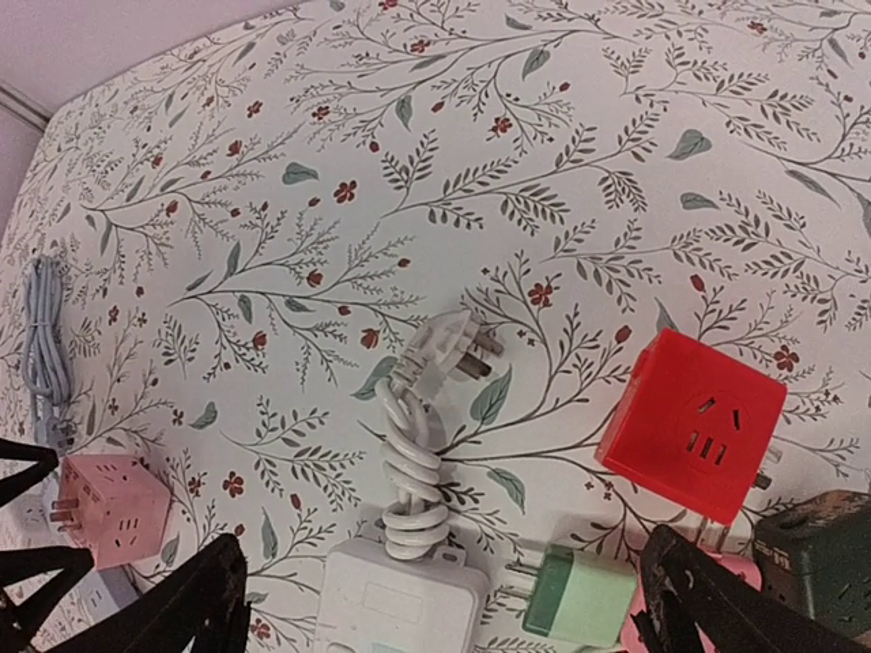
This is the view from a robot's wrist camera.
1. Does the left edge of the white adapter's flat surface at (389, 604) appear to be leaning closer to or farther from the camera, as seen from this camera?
Farther.
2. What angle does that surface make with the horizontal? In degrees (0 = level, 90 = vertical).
1°.
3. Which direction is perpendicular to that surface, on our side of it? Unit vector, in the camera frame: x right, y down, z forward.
[-0.28, -0.24, -0.93]
